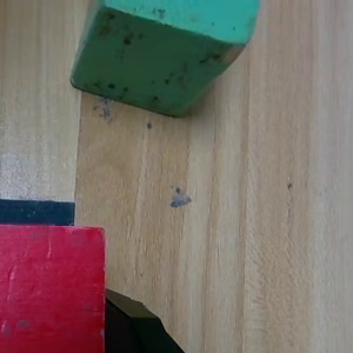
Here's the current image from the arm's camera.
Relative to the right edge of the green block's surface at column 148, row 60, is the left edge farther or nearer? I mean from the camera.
farther

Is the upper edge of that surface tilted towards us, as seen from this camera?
yes

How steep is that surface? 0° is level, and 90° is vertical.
87°

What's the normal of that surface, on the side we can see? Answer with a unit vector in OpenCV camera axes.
(-0.16, 0.87, -0.47)

